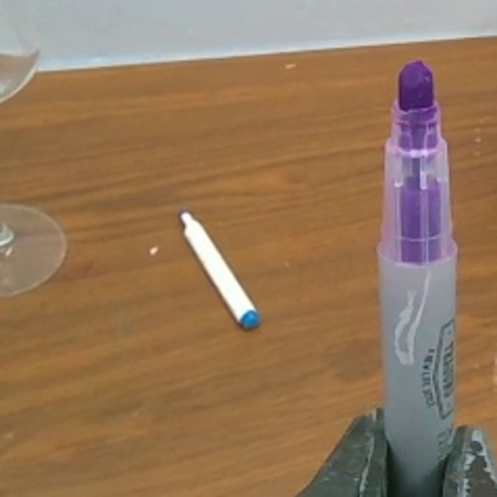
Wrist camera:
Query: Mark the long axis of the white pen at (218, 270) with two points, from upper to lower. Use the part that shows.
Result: (181, 212) and (254, 328)
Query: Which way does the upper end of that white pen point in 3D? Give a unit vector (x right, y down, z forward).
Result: x=-0.42, y=-0.66, z=0.62
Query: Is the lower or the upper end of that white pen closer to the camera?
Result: lower
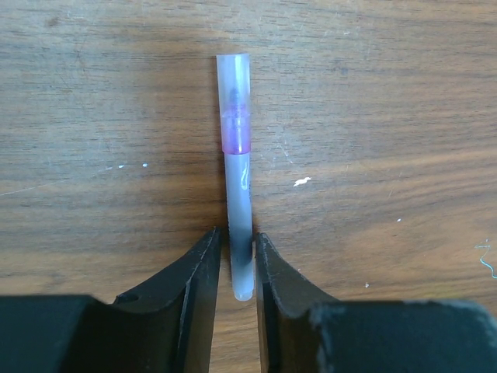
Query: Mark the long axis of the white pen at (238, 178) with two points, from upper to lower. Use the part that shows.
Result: (233, 54) and (244, 300)
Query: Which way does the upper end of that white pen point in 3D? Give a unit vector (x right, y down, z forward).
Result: x=-0.03, y=-0.91, z=-0.40
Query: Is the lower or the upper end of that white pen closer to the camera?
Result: upper
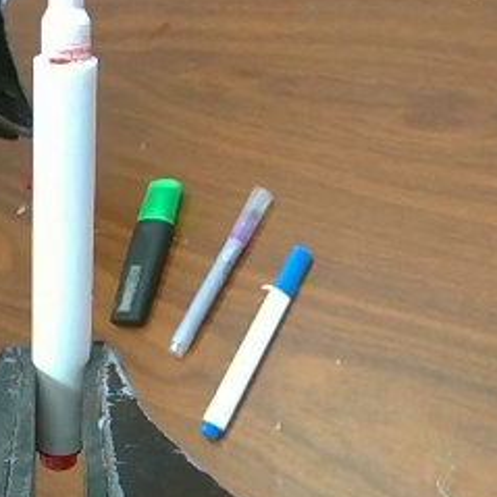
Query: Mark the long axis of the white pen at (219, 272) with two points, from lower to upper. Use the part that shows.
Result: (173, 353) and (265, 189)
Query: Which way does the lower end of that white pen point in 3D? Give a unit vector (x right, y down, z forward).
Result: x=-0.44, y=0.82, z=-0.36
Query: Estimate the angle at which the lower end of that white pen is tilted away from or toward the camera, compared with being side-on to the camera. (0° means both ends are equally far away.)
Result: 19 deg toward
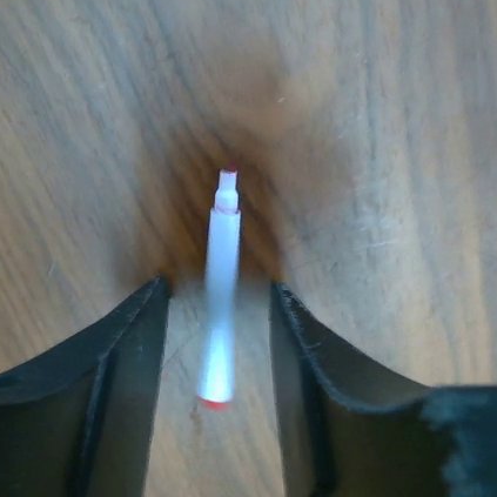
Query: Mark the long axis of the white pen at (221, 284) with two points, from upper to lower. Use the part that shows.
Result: (227, 167) and (215, 409)
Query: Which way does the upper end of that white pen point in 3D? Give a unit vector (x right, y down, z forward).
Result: x=0.06, y=-0.93, z=-0.36
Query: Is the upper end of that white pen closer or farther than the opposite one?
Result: closer
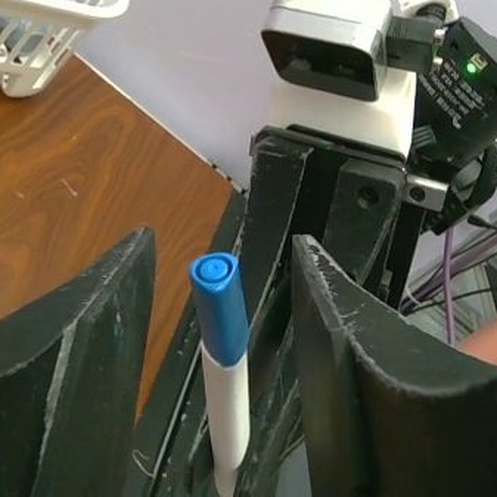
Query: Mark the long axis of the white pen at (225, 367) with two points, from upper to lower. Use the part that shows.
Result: (217, 253) and (233, 496)
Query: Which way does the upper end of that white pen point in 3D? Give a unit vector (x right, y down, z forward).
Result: x=-0.02, y=-0.71, z=-0.70
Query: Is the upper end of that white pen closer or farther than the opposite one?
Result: closer
